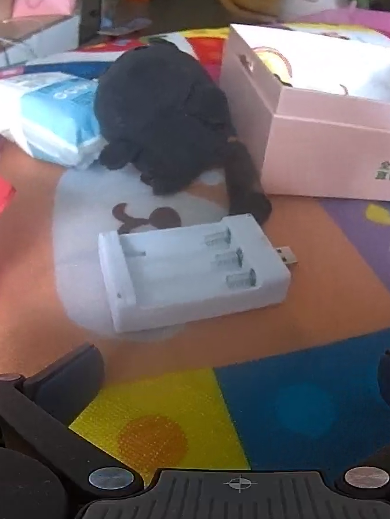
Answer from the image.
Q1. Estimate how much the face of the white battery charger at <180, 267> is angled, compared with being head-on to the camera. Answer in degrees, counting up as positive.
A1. 45

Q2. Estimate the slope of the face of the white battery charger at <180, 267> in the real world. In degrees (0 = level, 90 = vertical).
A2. 4 degrees

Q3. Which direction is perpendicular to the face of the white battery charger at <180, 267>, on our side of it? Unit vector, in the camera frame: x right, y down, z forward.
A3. x=0.01, y=-0.72, z=-0.69

